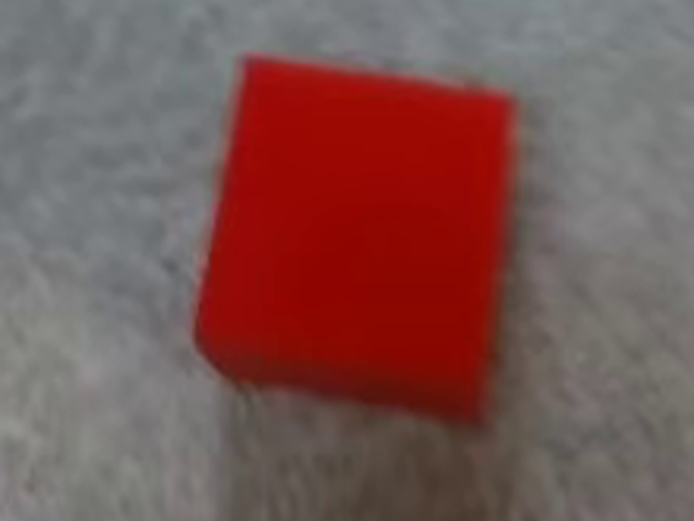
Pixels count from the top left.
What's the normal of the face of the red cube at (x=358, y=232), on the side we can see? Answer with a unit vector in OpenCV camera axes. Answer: x=-0.04, y=-0.19, z=-0.98
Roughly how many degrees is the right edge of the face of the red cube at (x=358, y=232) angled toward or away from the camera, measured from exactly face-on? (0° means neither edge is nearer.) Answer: Toward by 2°.
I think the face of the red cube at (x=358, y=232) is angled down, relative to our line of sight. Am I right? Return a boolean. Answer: False
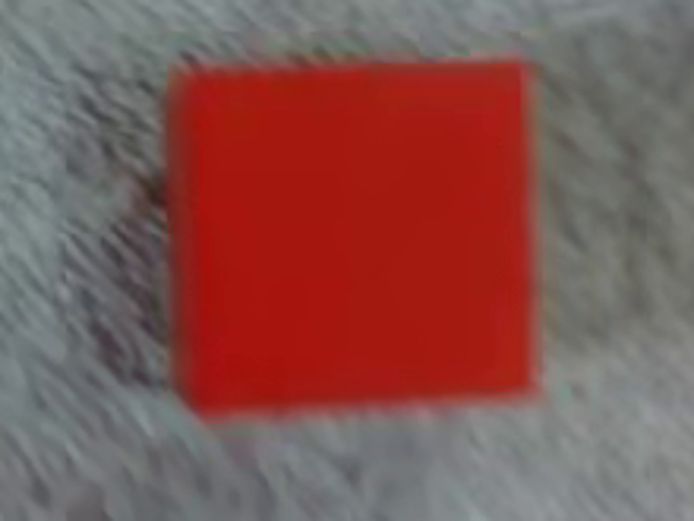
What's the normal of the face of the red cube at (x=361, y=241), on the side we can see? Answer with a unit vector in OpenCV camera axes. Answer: x=0.13, y=0.03, z=-0.99
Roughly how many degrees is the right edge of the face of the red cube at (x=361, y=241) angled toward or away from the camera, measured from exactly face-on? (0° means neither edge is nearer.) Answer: Away by 8°.
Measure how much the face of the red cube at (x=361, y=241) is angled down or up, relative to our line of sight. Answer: Down by 1°.
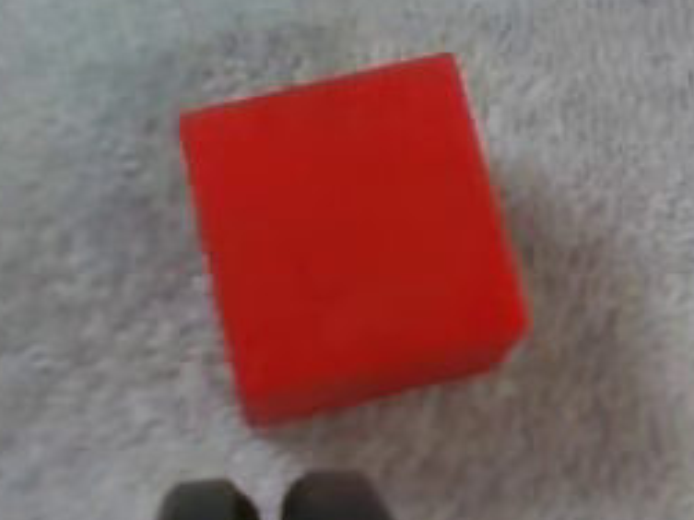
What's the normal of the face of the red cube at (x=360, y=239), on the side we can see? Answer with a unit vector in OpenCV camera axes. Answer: x=0.08, y=-0.17, z=-0.98
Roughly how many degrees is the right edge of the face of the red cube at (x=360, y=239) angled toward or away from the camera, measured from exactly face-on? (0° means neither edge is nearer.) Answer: Away by 5°.
